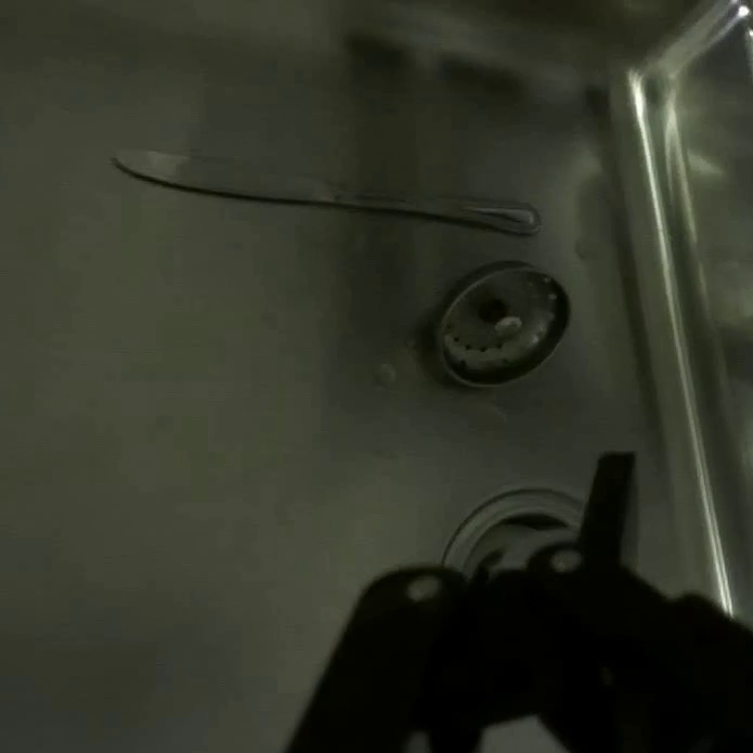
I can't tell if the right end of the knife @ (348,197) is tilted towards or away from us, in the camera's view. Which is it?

Away

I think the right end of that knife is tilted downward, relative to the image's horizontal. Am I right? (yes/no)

Yes

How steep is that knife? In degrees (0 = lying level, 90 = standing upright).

1°

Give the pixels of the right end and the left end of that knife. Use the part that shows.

(541,226) and (111,162)

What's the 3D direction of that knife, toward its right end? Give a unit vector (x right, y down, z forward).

x=0.96, y=0.02, z=0.27

